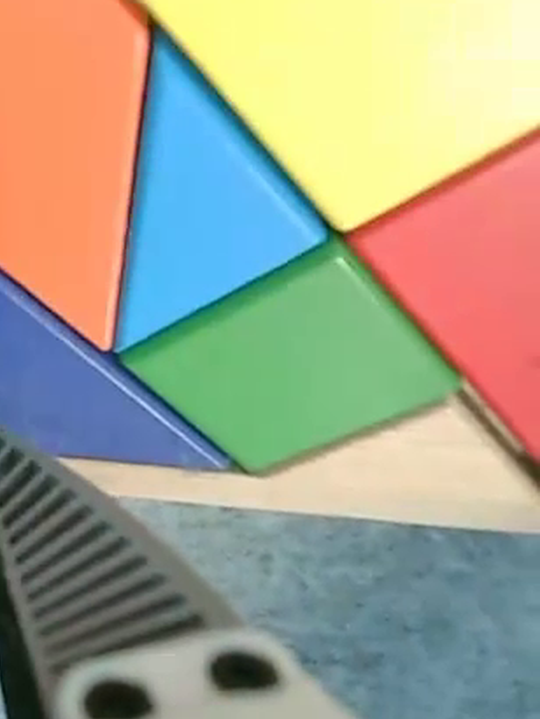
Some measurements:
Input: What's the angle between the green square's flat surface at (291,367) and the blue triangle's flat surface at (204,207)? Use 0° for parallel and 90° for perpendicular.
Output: 2 degrees
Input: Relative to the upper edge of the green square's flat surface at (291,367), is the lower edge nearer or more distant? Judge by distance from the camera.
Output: more distant
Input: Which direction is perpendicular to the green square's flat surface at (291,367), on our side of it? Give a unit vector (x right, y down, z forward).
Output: [0.13, 0.72, -0.68]
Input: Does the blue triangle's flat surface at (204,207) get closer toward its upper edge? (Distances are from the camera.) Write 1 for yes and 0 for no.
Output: 1
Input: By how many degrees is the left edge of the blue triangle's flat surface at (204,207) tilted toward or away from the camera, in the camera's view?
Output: 5 degrees toward
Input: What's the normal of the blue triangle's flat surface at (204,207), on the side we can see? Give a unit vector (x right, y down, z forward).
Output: [0.10, 0.70, -0.70]
